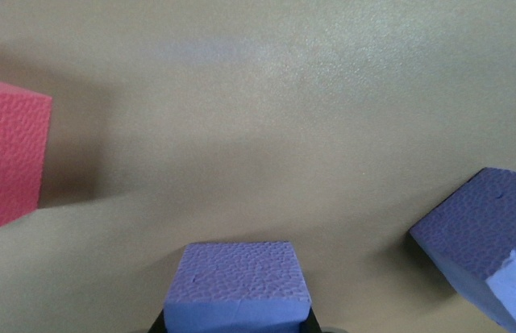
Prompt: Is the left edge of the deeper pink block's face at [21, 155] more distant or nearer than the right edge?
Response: nearer

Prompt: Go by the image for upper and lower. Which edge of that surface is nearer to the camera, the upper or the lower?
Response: the upper edge

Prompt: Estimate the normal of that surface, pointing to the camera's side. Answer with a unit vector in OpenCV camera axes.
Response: (0.96, 0.26, 0.10)

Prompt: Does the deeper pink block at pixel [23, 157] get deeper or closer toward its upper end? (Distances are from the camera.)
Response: closer

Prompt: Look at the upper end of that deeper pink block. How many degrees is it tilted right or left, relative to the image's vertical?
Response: 6° right

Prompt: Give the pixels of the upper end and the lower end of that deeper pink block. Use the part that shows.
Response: [29, 89] and [16, 225]

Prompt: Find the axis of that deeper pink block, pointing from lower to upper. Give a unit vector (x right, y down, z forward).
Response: (0.28, -0.95, -0.16)

